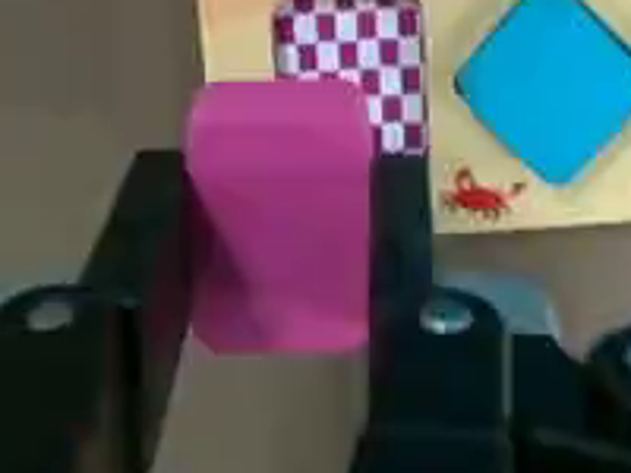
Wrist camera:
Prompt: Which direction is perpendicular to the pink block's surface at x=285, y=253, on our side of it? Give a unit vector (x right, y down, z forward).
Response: [0.01, 0.52, -0.85]

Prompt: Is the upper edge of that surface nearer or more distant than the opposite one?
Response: nearer

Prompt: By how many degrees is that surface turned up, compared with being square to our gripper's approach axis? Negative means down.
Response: -6

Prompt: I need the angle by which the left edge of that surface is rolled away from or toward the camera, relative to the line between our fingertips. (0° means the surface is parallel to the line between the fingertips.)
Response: 3 degrees toward

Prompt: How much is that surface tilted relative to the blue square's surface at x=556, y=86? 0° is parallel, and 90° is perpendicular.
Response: 5 degrees

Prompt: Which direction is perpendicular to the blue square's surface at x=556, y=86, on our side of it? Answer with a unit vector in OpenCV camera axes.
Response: [-0.01, 0.45, -0.89]

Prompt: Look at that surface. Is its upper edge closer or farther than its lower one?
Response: closer

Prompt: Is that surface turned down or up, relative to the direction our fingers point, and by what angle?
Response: 1 degree down

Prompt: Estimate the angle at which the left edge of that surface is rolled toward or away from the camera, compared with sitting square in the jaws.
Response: 2 degrees toward

